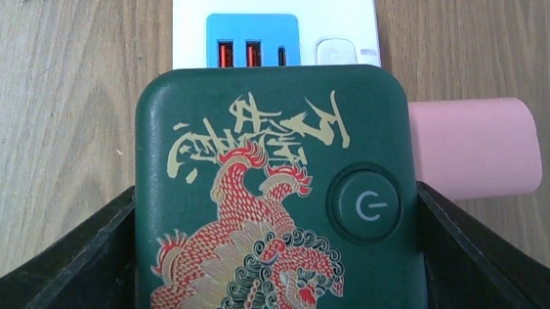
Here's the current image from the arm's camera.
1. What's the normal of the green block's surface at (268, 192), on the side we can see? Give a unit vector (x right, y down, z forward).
(0.10, 0.03, -0.99)
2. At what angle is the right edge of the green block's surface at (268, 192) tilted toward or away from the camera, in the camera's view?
Away from the camera by 5 degrees
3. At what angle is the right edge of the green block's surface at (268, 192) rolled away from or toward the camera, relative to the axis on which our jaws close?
Away from the camera by 7 degrees
